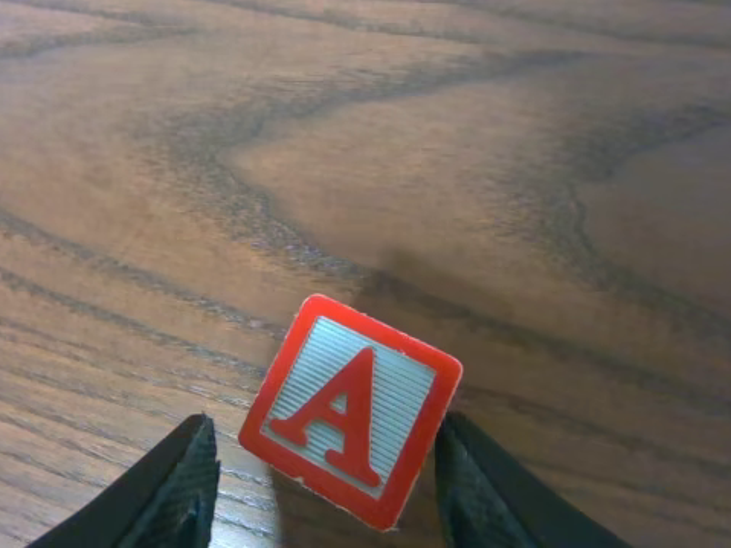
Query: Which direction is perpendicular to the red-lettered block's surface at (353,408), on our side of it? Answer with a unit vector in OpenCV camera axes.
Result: [-0.09, -0.27, -0.96]
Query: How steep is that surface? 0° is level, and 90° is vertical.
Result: 1°.
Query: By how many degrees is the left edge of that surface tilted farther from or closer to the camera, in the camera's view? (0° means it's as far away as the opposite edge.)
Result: 6° farther.
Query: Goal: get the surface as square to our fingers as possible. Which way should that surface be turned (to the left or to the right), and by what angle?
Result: Turn it 13° right.
